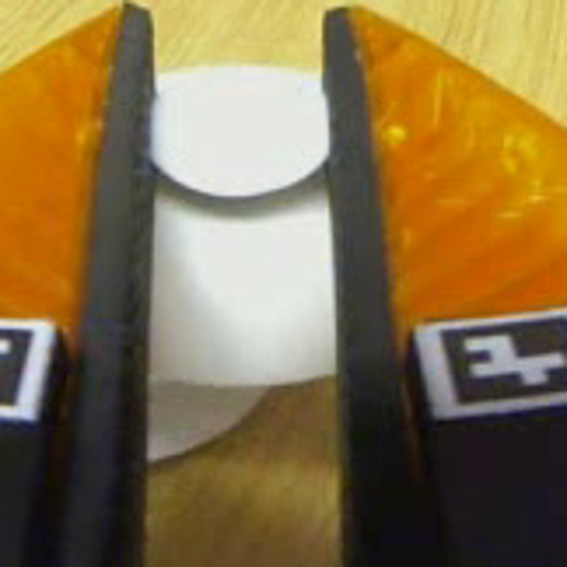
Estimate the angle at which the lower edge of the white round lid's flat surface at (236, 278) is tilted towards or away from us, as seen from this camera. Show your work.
Normal (right, down, forward): [-0.01, -0.33, -0.94]
Result: 19 degrees towards
